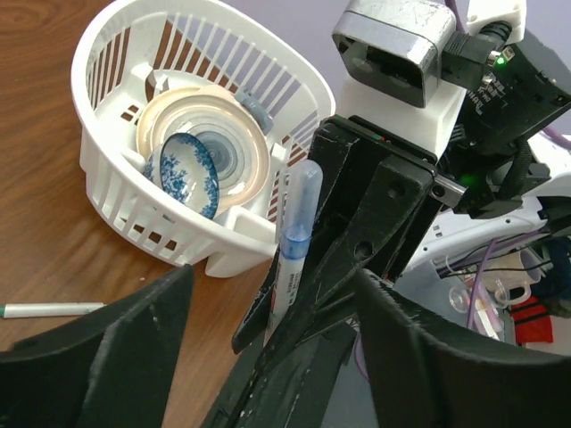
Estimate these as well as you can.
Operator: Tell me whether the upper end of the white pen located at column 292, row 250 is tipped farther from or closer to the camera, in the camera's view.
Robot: closer
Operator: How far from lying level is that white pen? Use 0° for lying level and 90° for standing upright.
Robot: 61 degrees
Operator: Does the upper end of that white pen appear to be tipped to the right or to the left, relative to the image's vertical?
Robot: right
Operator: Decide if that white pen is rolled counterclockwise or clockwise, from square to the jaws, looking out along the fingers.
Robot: CW
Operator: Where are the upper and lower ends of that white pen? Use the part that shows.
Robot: column 312, row 160 and column 271, row 343
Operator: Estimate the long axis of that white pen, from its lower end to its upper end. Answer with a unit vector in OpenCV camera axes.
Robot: [0.14, -0.75, -0.64]
